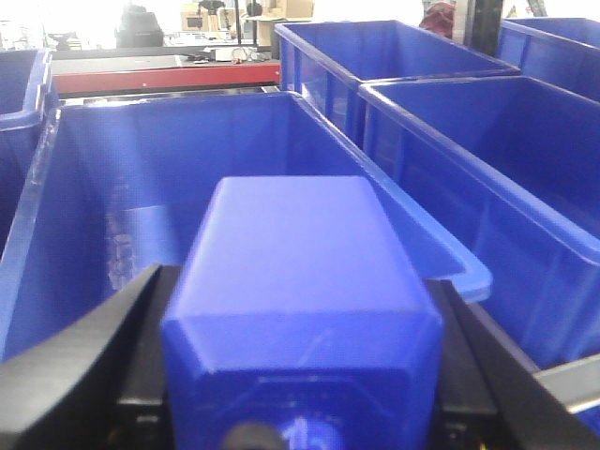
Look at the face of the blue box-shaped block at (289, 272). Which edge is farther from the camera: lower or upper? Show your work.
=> Normal (right, down, forward): x=0.00, y=-0.89, z=-0.46
Result: Upper.
